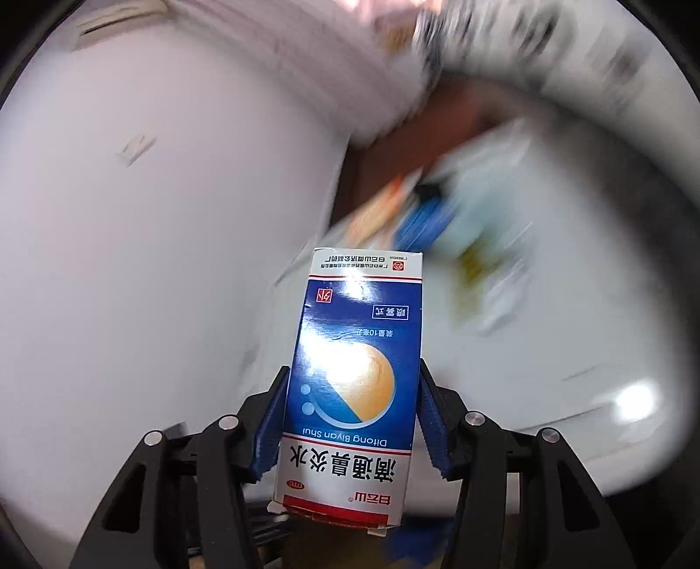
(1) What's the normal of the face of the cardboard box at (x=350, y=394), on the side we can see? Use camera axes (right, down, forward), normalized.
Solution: (-0.16, -0.50, -0.85)
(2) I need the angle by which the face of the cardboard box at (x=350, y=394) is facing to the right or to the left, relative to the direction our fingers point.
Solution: left by 12 degrees
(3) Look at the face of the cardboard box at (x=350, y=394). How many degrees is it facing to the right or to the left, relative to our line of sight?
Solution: left by 9 degrees
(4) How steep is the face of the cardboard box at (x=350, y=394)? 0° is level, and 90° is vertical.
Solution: 35 degrees
